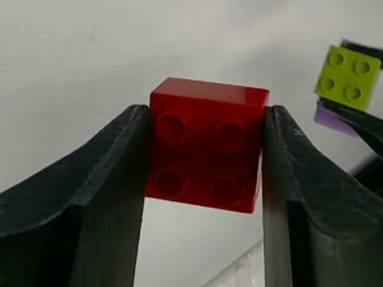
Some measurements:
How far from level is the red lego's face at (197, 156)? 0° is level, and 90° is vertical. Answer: 44°
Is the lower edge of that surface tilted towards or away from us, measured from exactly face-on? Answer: away
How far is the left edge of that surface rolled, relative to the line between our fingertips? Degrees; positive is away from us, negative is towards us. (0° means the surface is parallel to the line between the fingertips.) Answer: 4
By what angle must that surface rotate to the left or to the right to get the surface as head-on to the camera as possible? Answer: turn it 7° right
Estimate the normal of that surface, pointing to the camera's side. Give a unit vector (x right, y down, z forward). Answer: [-0.12, 0.40, -0.91]
